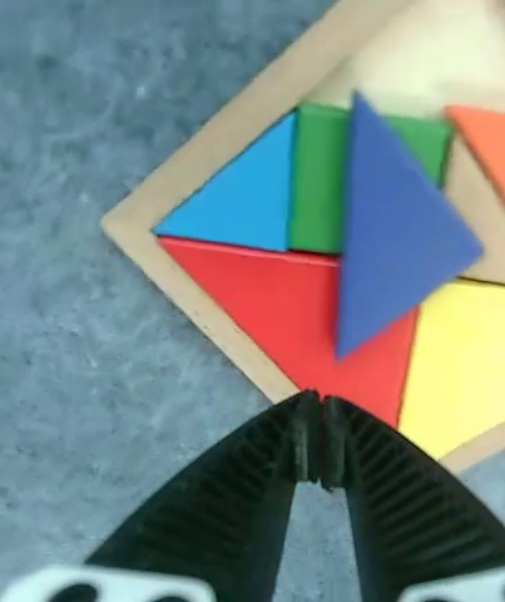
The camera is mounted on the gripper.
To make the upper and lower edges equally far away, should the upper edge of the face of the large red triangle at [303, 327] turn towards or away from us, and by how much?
turn it 27 degrees away from us
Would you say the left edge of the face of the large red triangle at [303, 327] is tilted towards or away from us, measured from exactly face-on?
away
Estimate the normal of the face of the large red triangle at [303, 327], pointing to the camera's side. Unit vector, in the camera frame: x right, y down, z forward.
(-0.22, 0.41, -0.88)
